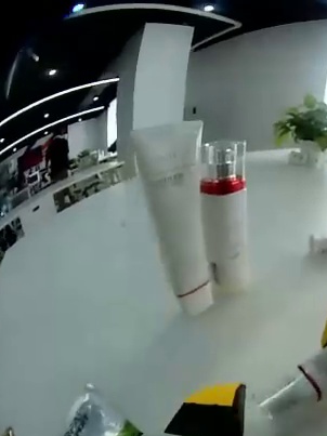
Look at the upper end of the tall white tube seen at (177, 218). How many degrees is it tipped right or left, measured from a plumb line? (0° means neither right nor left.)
Left by 2 deg.
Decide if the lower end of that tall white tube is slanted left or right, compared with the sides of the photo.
Right.
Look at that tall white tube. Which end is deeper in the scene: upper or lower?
Lower.
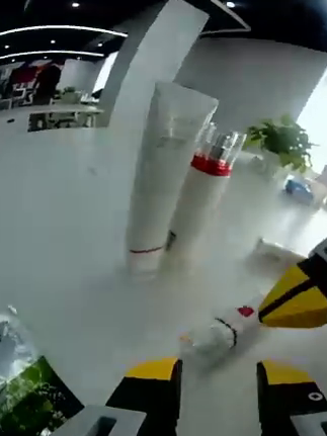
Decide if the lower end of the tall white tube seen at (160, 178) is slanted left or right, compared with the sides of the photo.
Left.
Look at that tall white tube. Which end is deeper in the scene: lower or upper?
Lower.
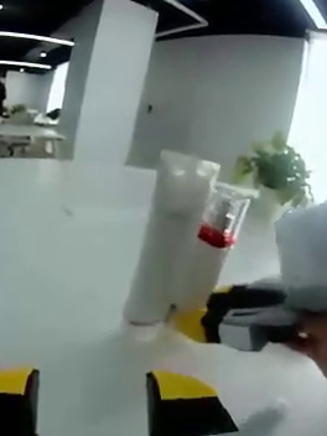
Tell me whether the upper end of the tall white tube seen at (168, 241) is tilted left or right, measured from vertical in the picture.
Right.
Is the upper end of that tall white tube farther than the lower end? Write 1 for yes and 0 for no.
0
